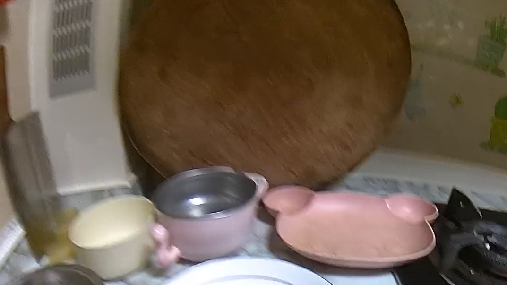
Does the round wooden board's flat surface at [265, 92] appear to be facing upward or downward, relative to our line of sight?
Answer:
downward
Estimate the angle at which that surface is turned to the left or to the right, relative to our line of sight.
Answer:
to the right by 3 degrees
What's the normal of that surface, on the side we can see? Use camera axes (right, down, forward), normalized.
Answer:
x=0.03, y=0.37, z=-0.93
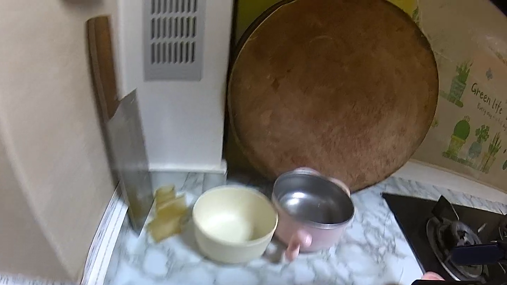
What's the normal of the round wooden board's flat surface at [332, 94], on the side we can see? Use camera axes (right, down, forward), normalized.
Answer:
x=0.16, y=0.50, z=-0.85
